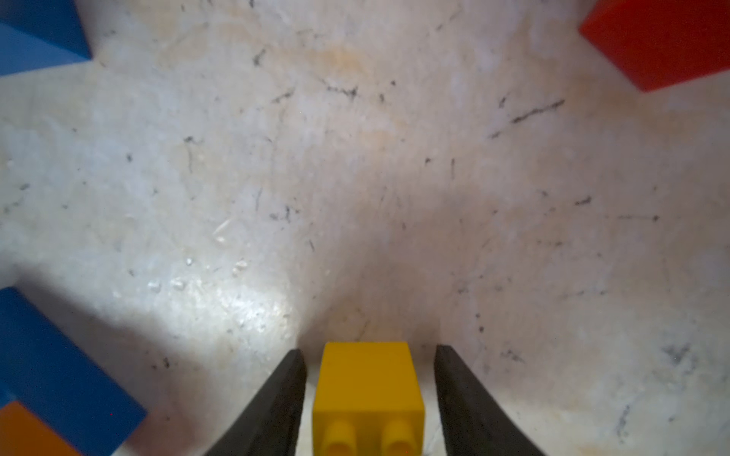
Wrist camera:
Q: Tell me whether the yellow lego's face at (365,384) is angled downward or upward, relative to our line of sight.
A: Up
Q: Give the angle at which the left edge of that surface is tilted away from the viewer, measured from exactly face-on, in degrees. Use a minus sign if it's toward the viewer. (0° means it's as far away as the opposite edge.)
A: -2
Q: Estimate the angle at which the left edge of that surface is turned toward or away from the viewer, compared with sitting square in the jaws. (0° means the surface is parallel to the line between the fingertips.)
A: Toward by 1 degree
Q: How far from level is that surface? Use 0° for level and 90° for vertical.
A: 90 degrees
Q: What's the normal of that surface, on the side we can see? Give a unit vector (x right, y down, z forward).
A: x=0.02, y=-0.98, z=-0.19
